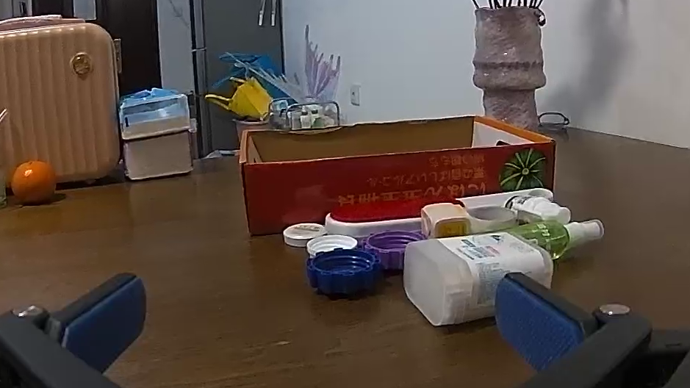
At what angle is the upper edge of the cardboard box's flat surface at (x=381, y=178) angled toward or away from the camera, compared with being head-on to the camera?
toward the camera by 15 degrees
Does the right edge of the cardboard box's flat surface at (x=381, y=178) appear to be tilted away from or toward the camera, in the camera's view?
away from the camera
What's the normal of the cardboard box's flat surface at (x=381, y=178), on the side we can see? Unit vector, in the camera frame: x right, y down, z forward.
[0.14, 0.27, -0.95]
